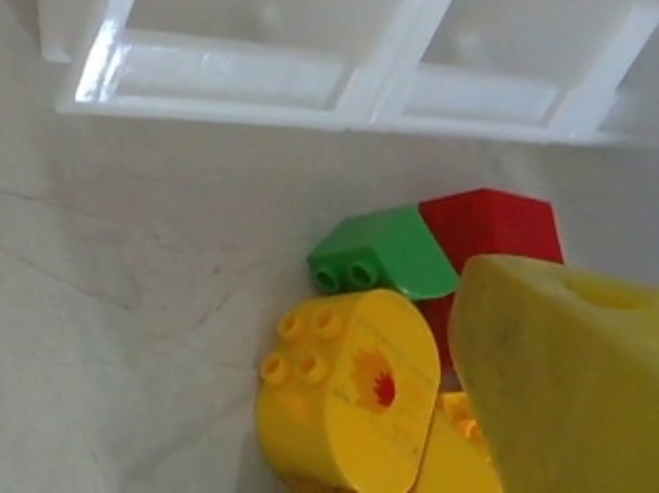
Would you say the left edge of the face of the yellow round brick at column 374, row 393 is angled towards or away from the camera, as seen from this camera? Towards the camera
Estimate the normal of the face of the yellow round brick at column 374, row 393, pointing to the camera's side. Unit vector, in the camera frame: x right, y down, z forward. (0.69, -0.19, -0.69)
